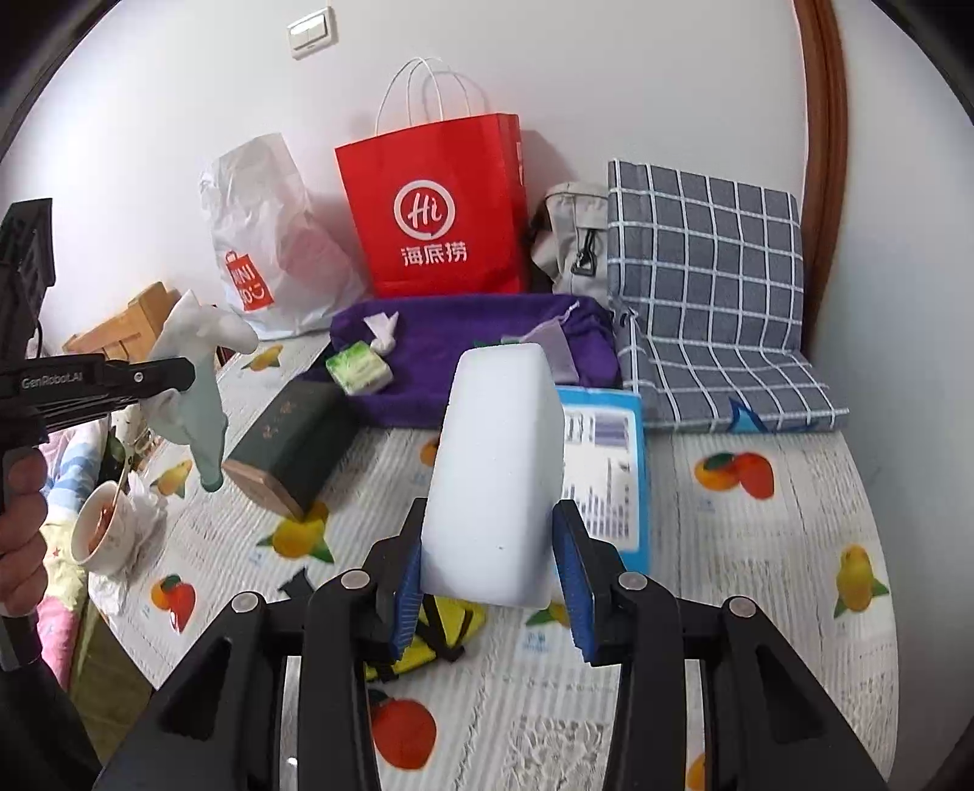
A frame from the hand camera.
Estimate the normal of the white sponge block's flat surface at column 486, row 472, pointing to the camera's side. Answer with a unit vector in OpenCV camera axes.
x=-0.22, y=-0.54, z=-0.81
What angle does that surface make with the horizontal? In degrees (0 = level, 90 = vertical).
16°
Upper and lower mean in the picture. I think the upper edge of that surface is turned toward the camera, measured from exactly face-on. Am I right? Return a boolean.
false
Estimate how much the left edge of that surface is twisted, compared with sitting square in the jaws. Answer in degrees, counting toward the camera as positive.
-12
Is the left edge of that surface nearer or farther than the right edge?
farther
